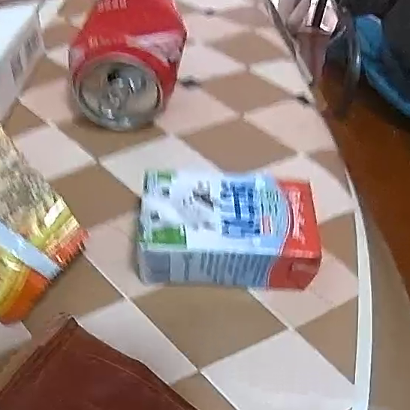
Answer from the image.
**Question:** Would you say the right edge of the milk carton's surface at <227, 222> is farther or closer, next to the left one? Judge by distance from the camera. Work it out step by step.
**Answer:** Normal (right, down, forward): x=0.09, y=-0.62, z=-0.78
Result: farther

